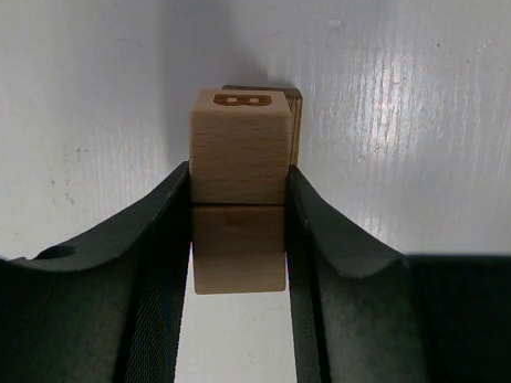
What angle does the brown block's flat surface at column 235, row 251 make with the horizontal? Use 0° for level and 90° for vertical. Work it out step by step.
Normal (right, down, forward): [0.06, 0.33, -0.94]
Up: [0.01, 0.44, -0.90]
Result: 7°
